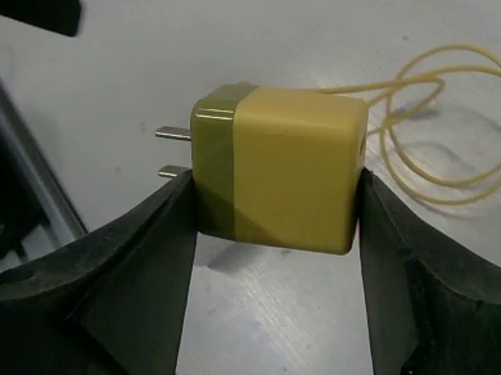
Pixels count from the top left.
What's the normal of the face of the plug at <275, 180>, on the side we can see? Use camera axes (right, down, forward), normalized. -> (-0.26, 0.40, -0.88)
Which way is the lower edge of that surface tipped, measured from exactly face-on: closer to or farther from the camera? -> Farther.
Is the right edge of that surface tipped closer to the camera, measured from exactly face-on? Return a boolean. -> True
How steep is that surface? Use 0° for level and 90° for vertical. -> 38 deg.
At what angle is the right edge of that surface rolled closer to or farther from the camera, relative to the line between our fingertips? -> 10 deg closer.
